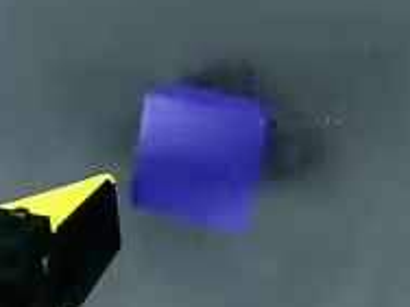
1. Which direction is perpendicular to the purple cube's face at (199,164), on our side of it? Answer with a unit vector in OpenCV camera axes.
[-0.23, 0.24, -0.94]
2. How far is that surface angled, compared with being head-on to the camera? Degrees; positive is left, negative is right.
15
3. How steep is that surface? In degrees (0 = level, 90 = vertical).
2 deg.
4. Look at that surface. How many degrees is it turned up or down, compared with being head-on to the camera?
16 deg down.
